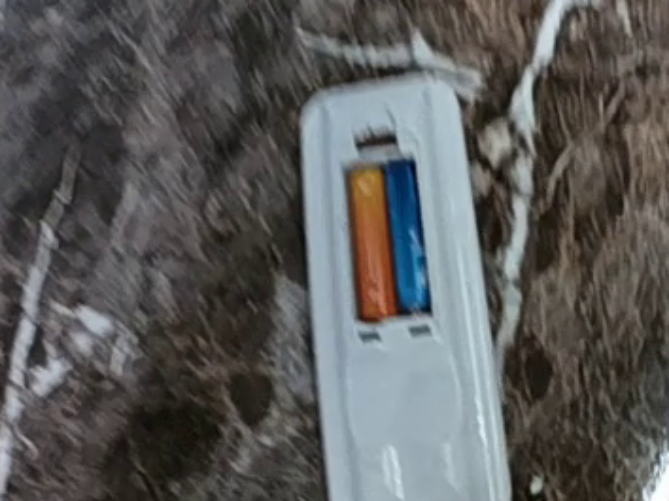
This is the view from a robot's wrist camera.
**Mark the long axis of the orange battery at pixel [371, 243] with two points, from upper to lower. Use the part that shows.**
[365, 167] and [378, 320]

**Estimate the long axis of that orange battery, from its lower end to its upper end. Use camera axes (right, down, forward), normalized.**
x=-0.06, y=-0.96, z=0.26

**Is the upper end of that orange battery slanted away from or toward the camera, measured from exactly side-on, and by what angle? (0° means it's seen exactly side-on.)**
away by 16°

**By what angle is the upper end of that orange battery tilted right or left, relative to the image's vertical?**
left by 5°

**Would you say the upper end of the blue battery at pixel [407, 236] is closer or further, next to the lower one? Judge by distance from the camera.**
further

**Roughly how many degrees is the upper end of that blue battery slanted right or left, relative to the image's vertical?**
left by 6°

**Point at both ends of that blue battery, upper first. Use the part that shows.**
[398, 159] and [415, 312]

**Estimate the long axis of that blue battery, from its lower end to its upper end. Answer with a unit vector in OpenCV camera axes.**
x=-0.07, y=-0.96, z=0.26

